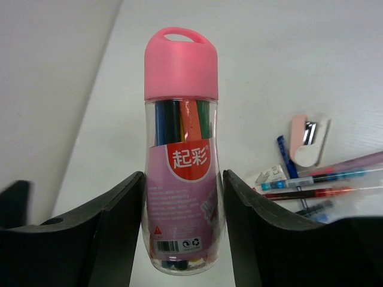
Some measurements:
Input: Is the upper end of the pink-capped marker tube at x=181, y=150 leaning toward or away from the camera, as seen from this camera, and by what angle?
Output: 6° toward
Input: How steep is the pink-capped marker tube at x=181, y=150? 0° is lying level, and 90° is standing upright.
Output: 14°
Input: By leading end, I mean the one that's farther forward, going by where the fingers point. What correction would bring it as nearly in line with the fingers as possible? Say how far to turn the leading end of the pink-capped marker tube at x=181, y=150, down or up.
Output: Turn it 43° down
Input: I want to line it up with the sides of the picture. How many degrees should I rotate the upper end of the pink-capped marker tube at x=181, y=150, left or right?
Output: 0°
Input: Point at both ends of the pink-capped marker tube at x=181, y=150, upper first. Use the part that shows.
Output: x=181, y=27 and x=182, y=274
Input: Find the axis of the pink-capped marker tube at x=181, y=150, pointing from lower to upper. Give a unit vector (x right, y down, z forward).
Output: (0.00, -1.00, -0.05)
